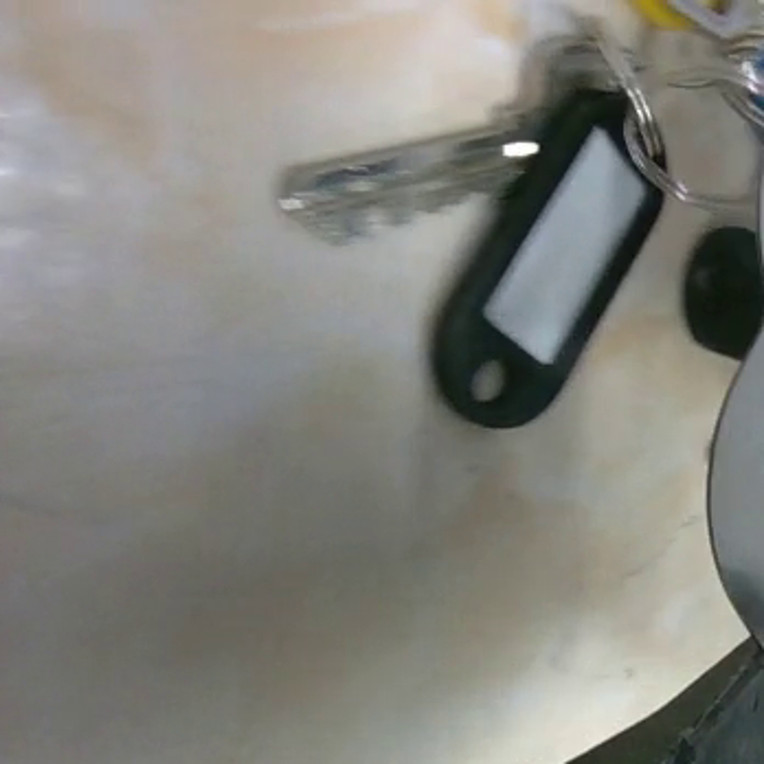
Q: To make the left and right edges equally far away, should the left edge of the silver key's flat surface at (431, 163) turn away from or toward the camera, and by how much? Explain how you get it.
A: Normal (right, down, forward): [0.61, 0.18, -0.77]
Result: turn it away from the camera by 40 deg
